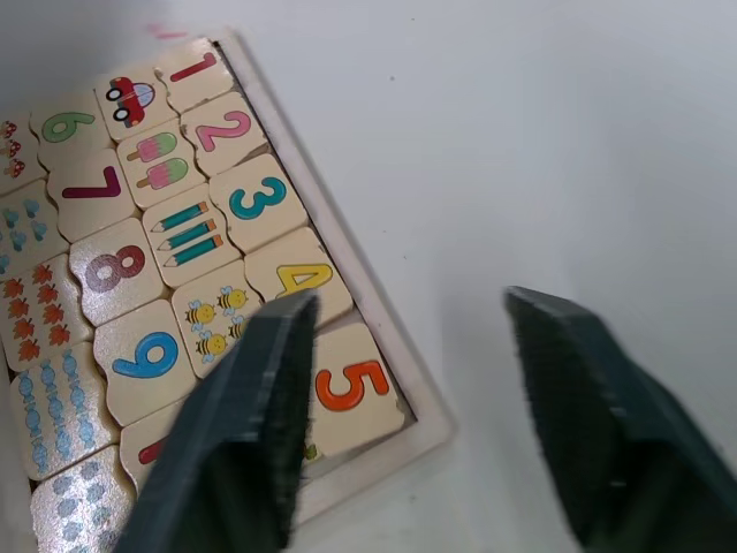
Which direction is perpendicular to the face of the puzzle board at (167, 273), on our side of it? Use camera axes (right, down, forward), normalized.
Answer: (-0.04, -0.37, -0.93)
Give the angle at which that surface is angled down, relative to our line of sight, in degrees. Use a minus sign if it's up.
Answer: -24
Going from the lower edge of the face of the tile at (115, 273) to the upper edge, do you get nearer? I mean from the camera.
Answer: no
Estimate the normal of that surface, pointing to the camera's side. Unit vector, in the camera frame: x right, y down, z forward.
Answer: (-0.03, -0.36, -0.93)
